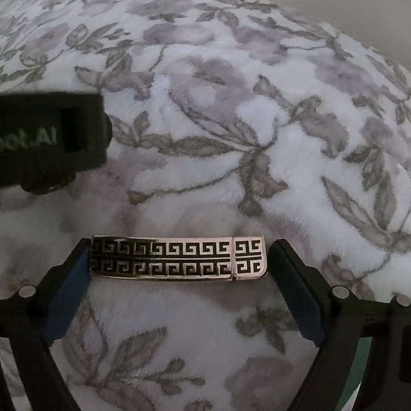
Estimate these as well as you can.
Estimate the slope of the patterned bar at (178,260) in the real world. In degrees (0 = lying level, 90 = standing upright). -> 1 deg
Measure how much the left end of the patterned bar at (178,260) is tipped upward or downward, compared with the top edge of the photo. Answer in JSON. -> {"direction": "down", "degrees": 1}
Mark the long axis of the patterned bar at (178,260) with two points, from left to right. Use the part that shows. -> (90,258) and (266,254)
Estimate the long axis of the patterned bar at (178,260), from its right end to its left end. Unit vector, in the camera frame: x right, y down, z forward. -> [-1.00, 0.04, -0.08]
